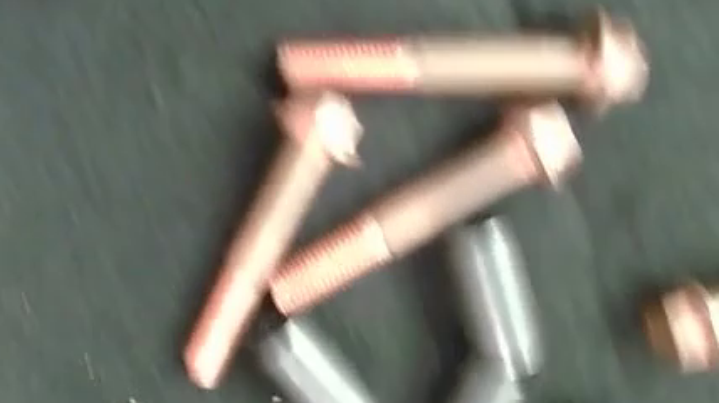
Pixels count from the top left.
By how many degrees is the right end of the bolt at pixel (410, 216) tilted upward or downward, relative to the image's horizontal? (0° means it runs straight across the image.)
31° up
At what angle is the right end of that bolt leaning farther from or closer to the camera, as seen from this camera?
4° farther
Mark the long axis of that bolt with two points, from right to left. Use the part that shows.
(569, 119) and (273, 301)
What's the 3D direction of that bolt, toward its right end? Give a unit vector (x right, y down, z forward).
x=0.84, y=-0.53, z=0.03
